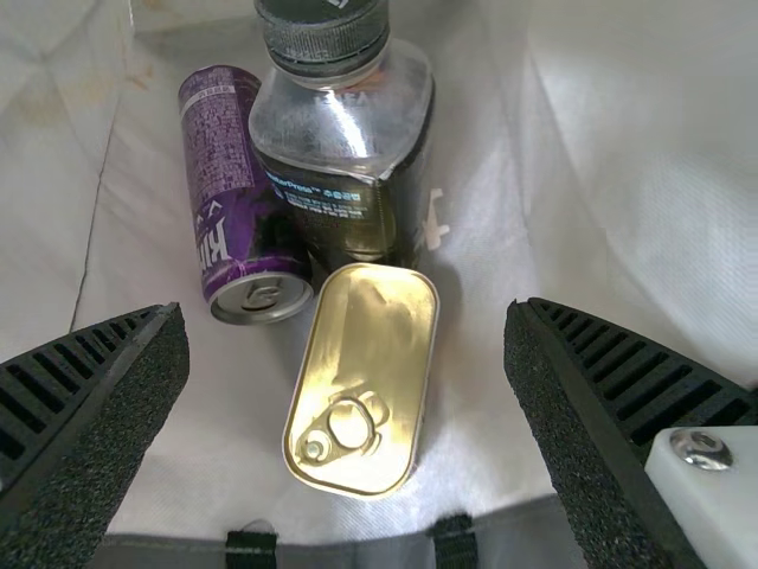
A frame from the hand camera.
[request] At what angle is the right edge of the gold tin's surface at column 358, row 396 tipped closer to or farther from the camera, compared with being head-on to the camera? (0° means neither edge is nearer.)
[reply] closer by 7°
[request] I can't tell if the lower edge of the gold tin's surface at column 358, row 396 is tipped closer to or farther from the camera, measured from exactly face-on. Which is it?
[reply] closer
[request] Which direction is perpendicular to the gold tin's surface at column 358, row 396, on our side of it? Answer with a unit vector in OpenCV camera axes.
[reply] x=-0.08, y=-0.38, z=-0.92
